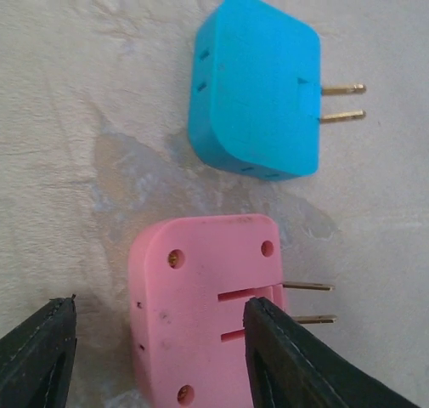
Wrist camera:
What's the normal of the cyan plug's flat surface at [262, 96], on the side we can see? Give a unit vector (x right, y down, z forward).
[0.57, -0.08, -0.82]
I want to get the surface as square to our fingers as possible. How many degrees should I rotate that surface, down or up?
Turn it 31° down
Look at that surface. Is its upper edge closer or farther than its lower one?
Farther
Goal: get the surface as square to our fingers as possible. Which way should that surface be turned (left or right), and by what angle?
Turn it 29° left
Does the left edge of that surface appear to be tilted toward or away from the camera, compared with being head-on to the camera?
Toward
